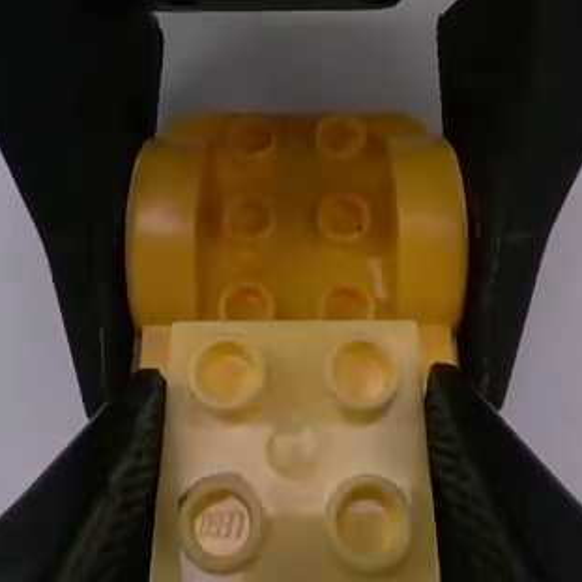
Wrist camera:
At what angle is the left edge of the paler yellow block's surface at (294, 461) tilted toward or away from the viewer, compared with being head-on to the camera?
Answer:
away from the viewer by 1 deg
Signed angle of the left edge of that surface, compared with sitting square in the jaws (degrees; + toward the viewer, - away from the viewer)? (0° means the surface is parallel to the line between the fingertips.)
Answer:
0
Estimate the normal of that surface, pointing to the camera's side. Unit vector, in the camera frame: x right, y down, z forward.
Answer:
(-0.03, -0.31, -0.95)
